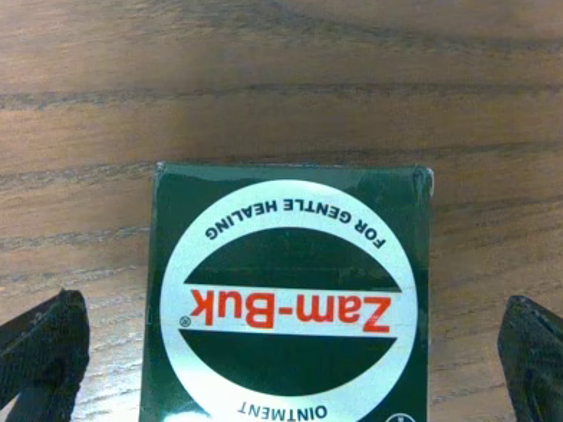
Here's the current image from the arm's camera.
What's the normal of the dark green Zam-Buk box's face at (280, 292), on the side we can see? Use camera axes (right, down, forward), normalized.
[-0.05, 0.03, -1.00]
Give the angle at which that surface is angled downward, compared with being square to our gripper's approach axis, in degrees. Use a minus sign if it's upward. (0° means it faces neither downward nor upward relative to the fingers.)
-29
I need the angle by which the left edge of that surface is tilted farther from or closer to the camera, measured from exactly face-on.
3 deg farther
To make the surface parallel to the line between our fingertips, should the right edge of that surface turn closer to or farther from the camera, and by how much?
Turn it 1 deg farther from the camera
